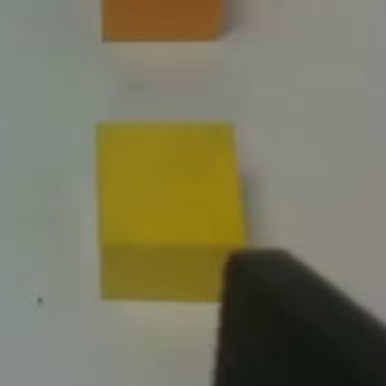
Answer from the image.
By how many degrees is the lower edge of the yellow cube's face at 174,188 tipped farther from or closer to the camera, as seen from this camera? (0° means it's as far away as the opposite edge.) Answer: Closer to the camera by 29°
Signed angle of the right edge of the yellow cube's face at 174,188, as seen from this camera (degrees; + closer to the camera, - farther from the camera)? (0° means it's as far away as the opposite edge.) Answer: -4
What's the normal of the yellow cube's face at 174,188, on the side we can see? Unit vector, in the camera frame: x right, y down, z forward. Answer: x=0.07, y=-0.47, z=-0.88
